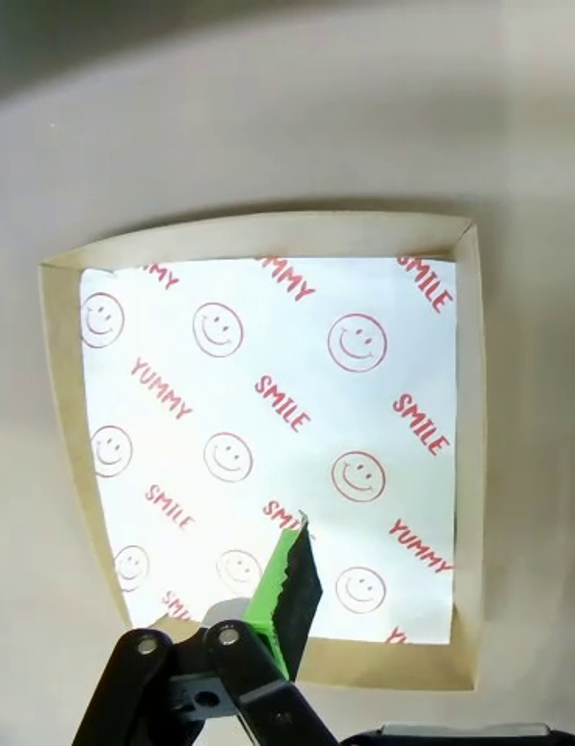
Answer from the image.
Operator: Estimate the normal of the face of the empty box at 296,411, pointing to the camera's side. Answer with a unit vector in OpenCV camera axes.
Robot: x=-0.33, y=0.25, z=-0.91
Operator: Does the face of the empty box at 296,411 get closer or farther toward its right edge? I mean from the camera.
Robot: closer
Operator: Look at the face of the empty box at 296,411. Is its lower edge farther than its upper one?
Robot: yep
